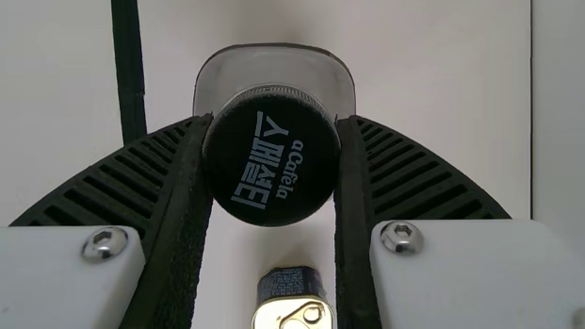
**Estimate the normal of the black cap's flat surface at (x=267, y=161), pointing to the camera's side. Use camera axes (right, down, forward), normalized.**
(-0.03, 0.36, -0.93)

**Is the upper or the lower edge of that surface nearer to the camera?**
Upper.

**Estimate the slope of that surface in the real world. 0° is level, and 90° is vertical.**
8 degrees.

